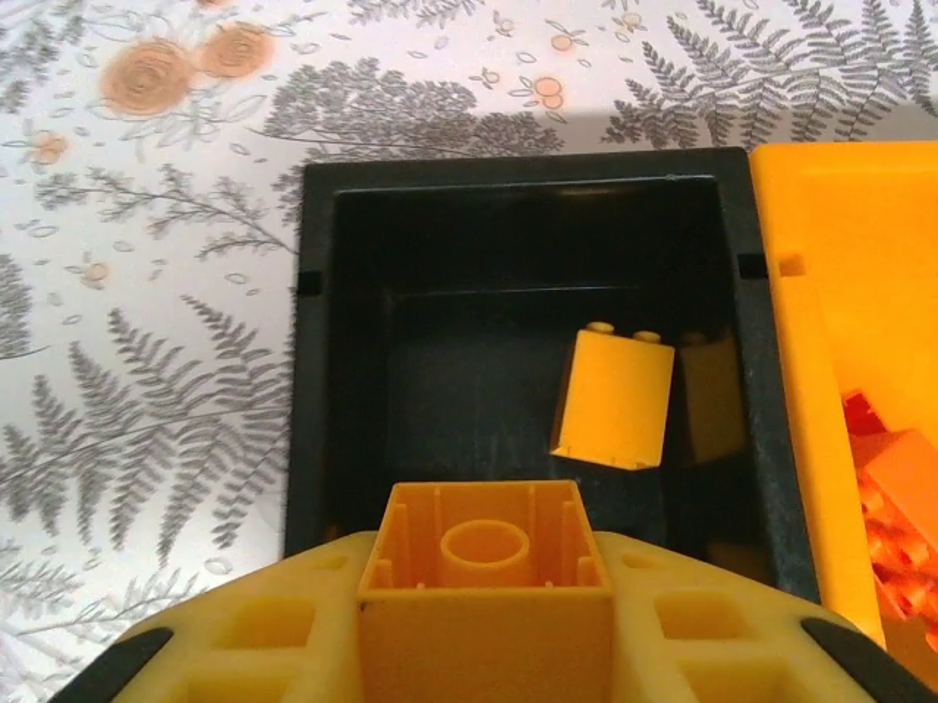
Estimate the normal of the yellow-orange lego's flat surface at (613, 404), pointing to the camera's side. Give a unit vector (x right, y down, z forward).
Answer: (-0.03, -0.22, -0.98)
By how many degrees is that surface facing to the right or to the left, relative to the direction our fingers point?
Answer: 0°
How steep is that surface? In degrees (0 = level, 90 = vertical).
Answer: 2°
